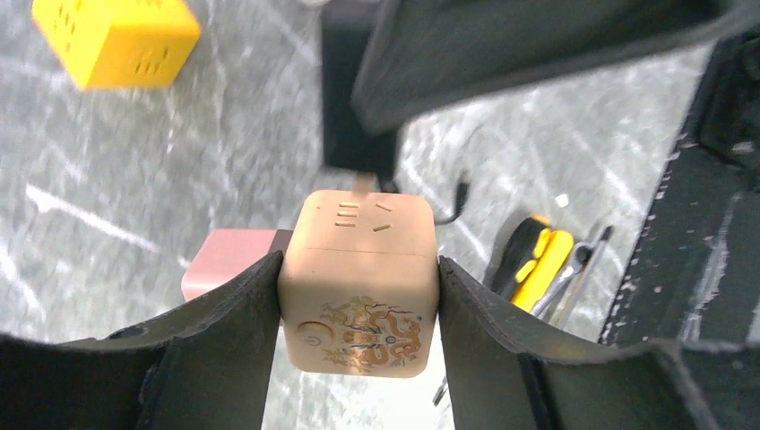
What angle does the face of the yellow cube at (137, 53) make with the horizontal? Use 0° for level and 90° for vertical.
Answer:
90°
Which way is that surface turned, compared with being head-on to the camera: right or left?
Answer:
Right
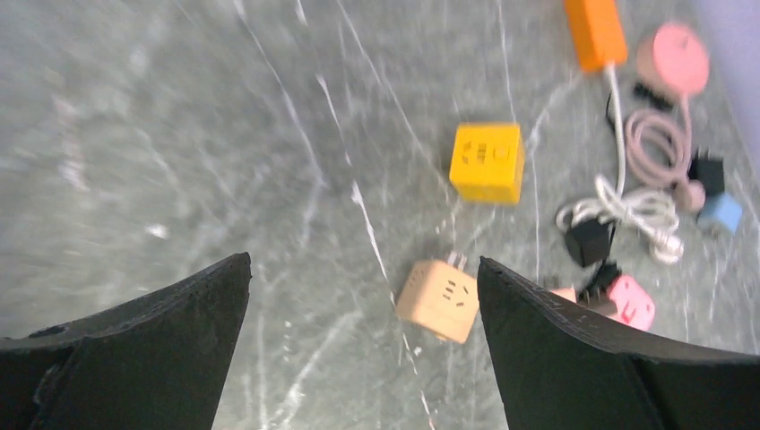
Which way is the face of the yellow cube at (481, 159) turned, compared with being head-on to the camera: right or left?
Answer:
Left
